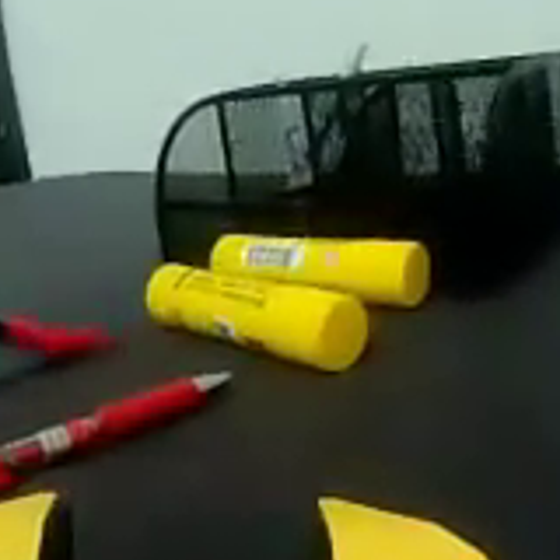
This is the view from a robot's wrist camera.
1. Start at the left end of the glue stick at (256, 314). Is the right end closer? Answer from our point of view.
yes
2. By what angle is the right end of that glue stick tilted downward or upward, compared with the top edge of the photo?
downward by 14 deg
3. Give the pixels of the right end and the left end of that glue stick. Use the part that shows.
(366, 340) and (147, 286)
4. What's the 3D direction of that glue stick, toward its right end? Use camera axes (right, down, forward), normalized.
(0.72, 0.14, -0.69)
